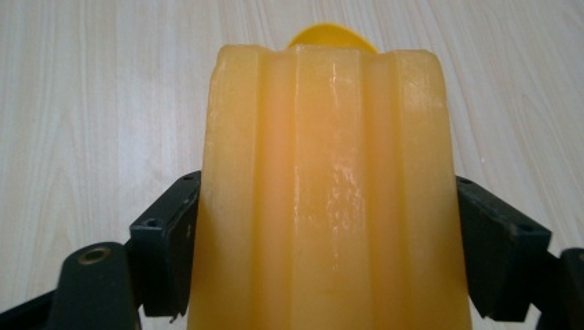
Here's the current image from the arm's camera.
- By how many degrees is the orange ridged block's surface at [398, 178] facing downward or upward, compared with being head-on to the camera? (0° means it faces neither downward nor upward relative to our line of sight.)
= Up by 10°.
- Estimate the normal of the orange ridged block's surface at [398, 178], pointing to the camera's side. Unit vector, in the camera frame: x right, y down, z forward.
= (0.01, -0.21, -0.98)
